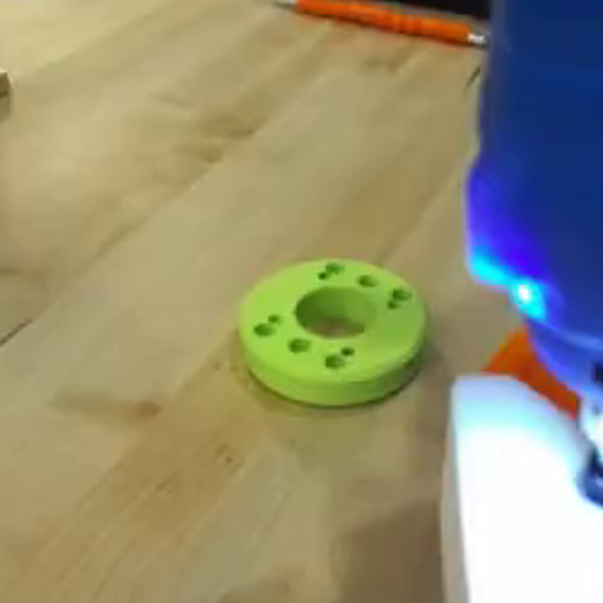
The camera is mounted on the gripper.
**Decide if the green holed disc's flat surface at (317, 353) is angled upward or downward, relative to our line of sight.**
upward

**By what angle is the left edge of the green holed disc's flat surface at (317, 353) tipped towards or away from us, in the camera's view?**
1 deg away from us

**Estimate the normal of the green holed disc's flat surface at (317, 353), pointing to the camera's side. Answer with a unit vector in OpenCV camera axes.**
(-0.02, -0.78, -0.63)

